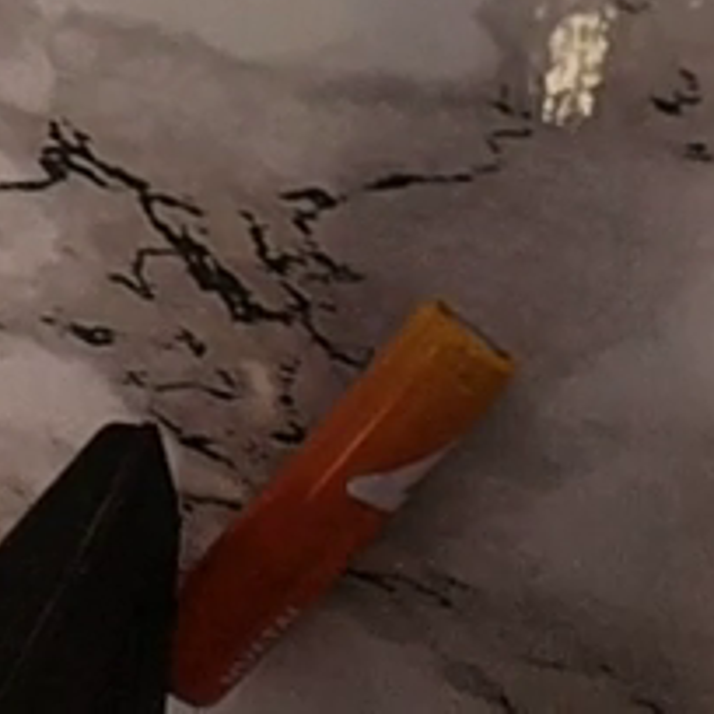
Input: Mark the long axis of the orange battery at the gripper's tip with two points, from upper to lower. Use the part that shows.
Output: x=474, y=331 and x=166, y=685
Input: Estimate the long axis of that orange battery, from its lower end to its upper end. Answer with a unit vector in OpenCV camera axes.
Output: x=0.59, y=-0.75, z=-0.29
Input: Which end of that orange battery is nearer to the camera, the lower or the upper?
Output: Upper
